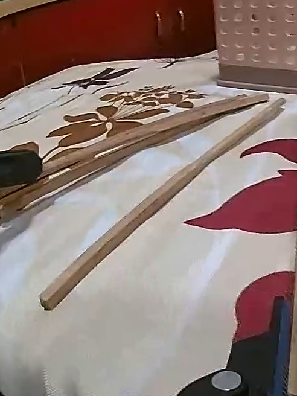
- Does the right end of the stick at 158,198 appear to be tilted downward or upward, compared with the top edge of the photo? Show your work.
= Ends: right 284,101; left 41,305
Result: up
